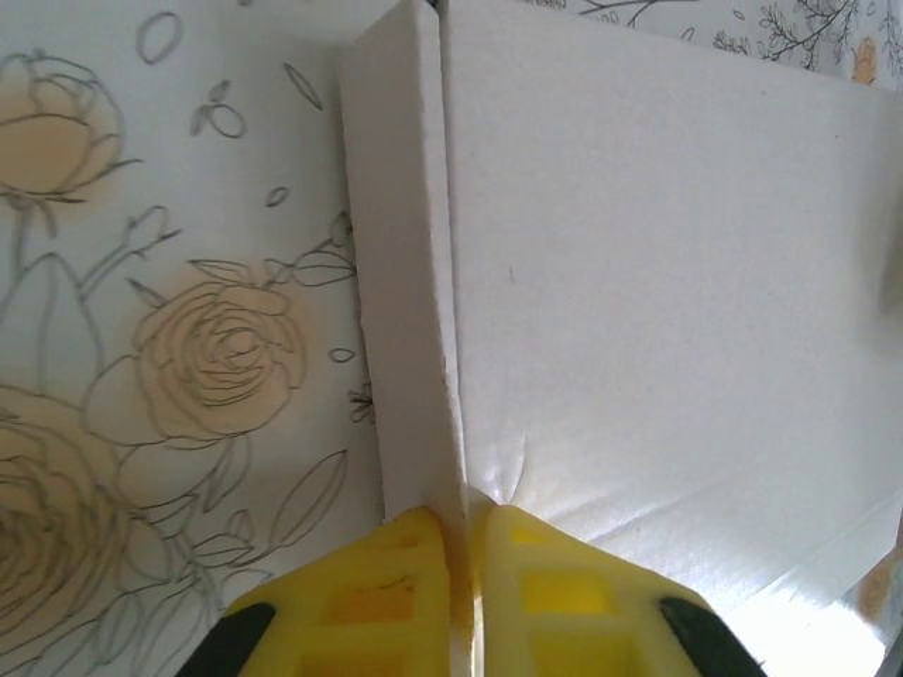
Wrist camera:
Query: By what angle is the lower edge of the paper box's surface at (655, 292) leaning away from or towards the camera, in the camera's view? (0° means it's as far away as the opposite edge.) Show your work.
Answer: Normal (right, down, forward): [0.57, 0.10, -0.81]
Result: 5° away from the camera.
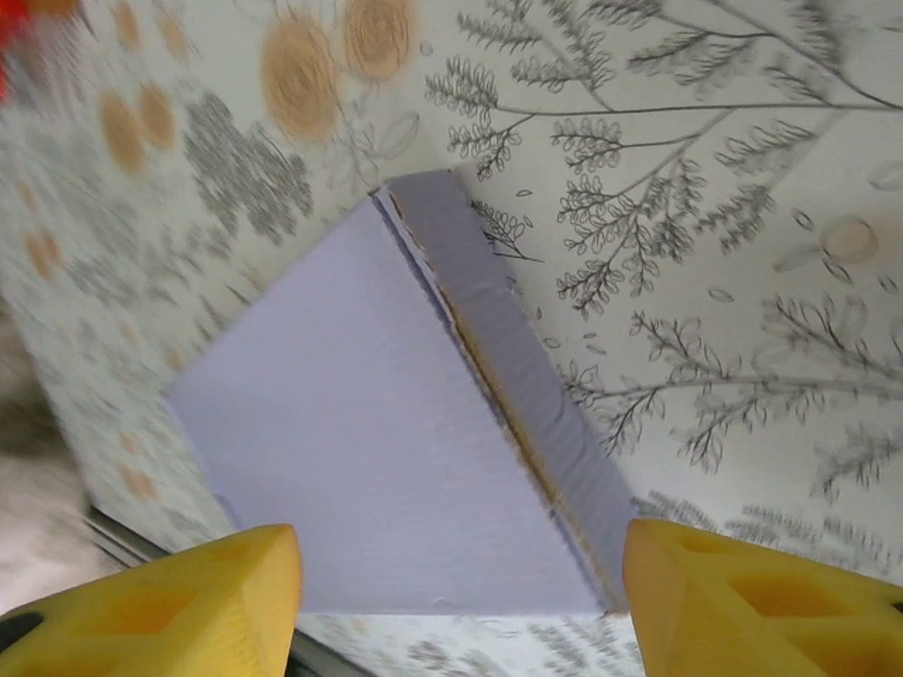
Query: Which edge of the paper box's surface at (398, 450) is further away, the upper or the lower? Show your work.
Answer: Normal (right, down, forward): [-0.59, 0.35, -0.73]
Result: The lower edge.
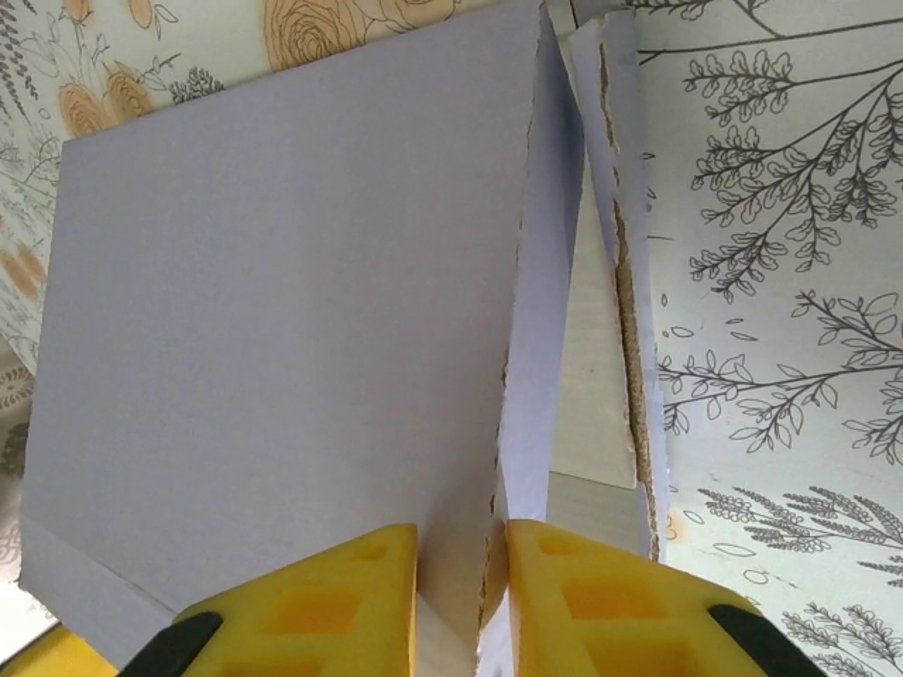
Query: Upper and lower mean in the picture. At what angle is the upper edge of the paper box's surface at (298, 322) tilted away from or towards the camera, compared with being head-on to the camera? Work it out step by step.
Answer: Normal (right, down, forward): [-0.57, -0.06, -0.82]
Result: 7° away from the camera.
